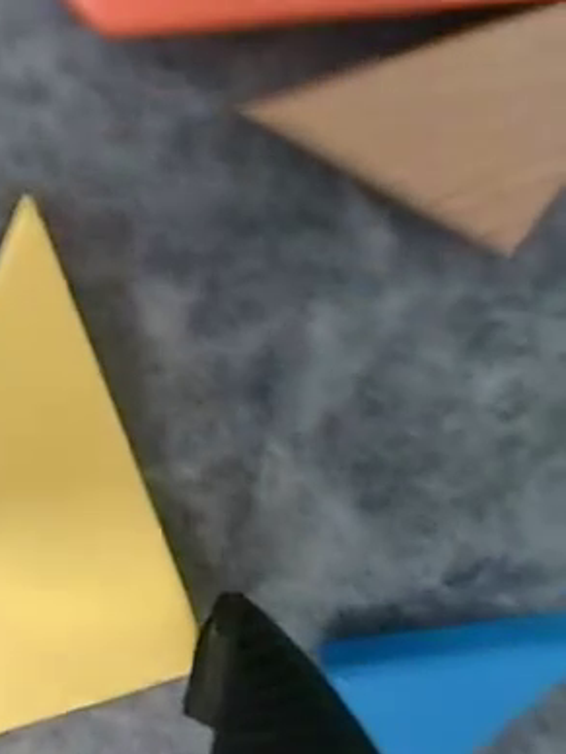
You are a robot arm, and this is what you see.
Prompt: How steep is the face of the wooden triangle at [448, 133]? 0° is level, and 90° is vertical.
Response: 4°

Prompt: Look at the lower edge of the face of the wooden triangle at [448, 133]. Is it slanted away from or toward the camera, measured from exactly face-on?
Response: away

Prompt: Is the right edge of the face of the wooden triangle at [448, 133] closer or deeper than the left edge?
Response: deeper

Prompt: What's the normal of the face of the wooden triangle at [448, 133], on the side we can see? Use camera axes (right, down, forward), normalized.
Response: x=0.26, y=0.40, z=-0.88

